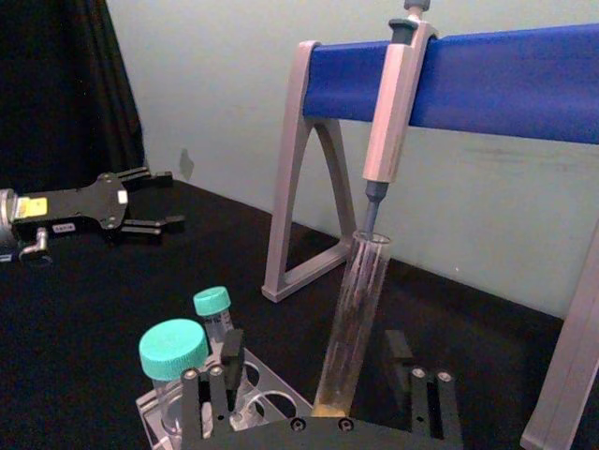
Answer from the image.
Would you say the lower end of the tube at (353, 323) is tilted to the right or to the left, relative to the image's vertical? left
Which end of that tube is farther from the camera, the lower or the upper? lower
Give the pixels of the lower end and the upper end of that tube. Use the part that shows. (327, 421) and (375, 233)
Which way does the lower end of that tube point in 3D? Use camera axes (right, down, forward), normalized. [-0.18, 0.95, 0.27]
